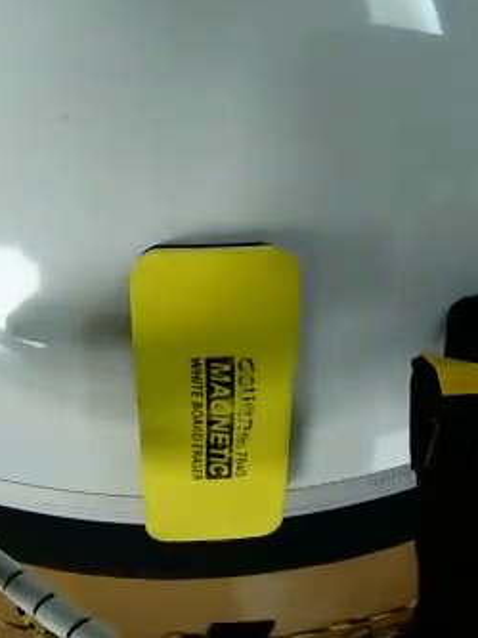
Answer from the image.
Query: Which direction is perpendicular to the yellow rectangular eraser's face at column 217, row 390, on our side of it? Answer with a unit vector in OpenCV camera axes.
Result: [0.14, 0.23, -0.96]
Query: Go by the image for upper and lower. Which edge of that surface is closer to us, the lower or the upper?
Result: the upper edge
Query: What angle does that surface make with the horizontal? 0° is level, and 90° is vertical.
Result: 1°
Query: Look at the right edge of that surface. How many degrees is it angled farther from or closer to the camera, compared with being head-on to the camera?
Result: 5° farther from the camera
